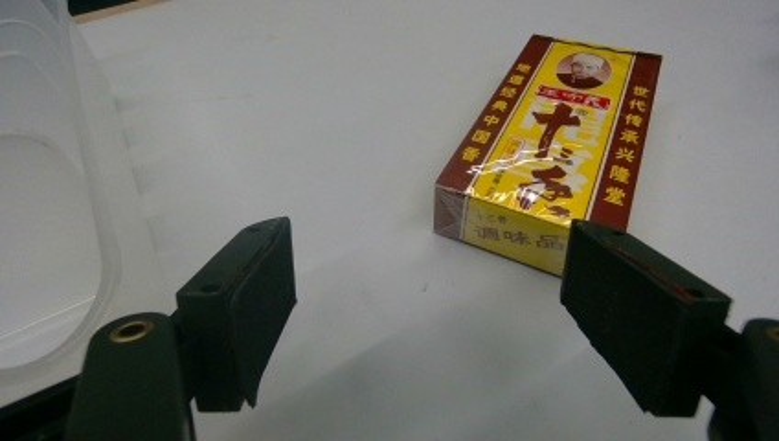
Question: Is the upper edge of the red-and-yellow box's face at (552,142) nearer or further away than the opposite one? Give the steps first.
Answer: Normal (right, down, forward): x=-0.06, y=-0.64, z=-0.76
Result: Further away.

